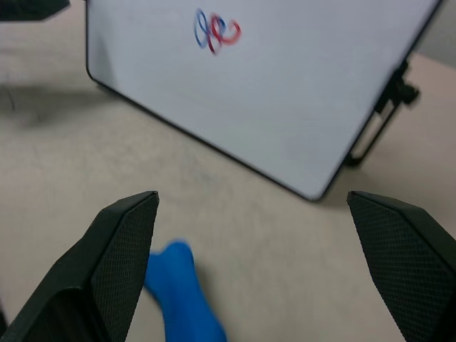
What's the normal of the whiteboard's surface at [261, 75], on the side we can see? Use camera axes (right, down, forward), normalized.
x=-0.50, y=0.41, z=-0.77

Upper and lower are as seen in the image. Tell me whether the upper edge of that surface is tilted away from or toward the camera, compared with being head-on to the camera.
toward the camera

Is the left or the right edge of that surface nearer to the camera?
the right edge

